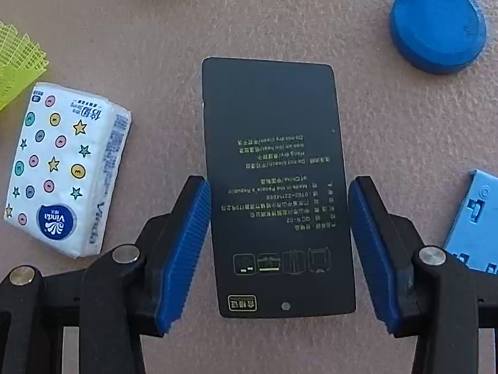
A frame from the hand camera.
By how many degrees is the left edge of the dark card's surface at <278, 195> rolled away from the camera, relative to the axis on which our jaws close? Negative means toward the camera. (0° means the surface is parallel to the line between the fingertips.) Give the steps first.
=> Normal (right, down, forward): (-0.13, 0.02, -0.99)
Line between the fingertips: (1.00, 0.01, -0.07)
Result: 3
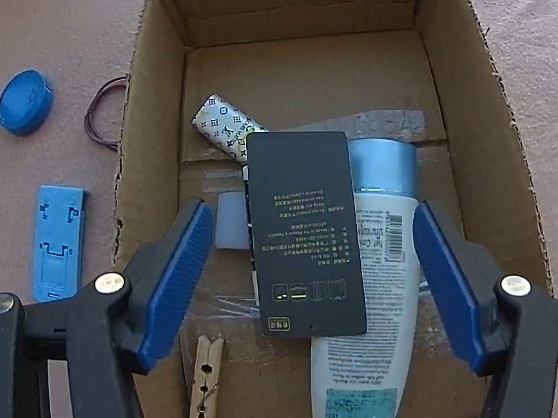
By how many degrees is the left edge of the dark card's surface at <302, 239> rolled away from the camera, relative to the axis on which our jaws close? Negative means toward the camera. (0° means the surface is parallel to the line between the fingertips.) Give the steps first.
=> Normal (right, down, forward): (-0.15, -0.14, -0.98)
Line between the fingertips: (1.00, 0.01, -0.08)
Result: 4
